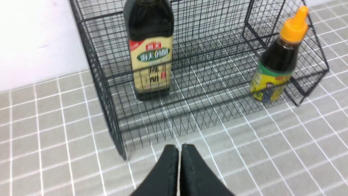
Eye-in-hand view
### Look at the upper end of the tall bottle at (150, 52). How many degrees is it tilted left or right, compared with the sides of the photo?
left by 3 degrees

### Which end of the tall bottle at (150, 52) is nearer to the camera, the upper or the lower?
the upper end

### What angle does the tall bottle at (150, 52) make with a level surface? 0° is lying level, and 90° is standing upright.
86 degrees

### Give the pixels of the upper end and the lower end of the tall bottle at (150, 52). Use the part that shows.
(147, 0) and (153, 100)

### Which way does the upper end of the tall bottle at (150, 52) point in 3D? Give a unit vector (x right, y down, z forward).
x=0.04, y=-0.60, z=-0.80

